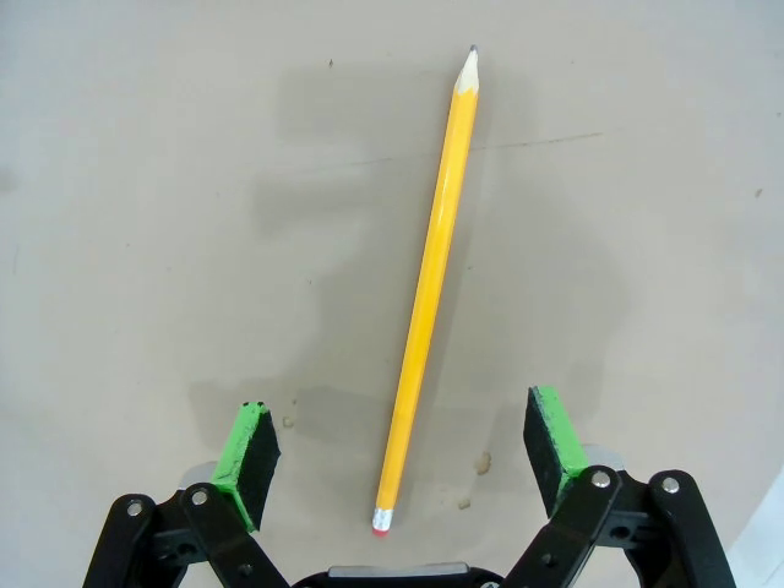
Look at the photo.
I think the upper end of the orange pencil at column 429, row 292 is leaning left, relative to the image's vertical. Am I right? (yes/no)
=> No.
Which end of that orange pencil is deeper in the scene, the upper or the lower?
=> The lower end.
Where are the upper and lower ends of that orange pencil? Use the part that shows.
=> column 473, row 48 and column 377, row 535
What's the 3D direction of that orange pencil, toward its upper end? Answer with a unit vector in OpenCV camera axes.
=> x=0.16, y=-0.95, z=-0.28
